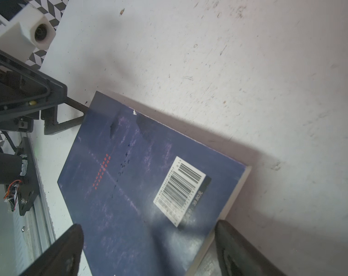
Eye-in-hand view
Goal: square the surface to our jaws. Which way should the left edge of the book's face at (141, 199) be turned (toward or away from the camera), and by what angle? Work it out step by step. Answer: Normal (right, down, forward): (-0.45, -0.25, -0.86)
Line between the fingertips: (0.97, 0.01, 0.24)
Result: turn it toward the camera by 40°
